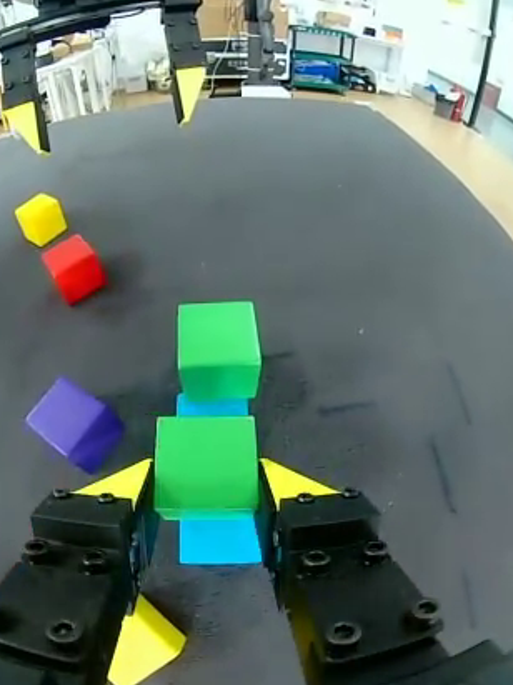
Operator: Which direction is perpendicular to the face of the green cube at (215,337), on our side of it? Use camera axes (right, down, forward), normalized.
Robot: (0.07, -0.55, -0.83)
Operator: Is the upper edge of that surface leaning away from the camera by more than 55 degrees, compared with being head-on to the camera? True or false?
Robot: false
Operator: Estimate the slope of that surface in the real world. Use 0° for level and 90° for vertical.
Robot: 2 degrees
